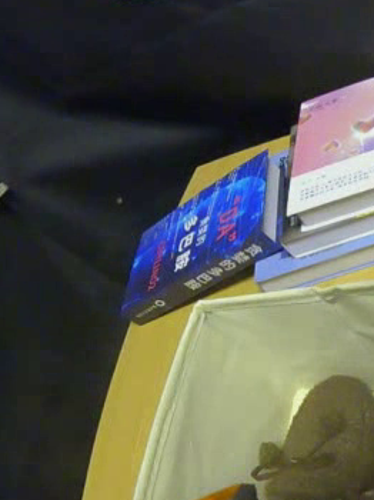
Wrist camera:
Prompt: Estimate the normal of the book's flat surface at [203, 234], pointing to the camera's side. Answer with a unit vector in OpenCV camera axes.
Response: (-0.74, -0.51, -0.44)

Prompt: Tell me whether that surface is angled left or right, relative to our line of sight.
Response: Left

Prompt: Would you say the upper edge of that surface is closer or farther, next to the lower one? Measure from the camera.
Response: Farther

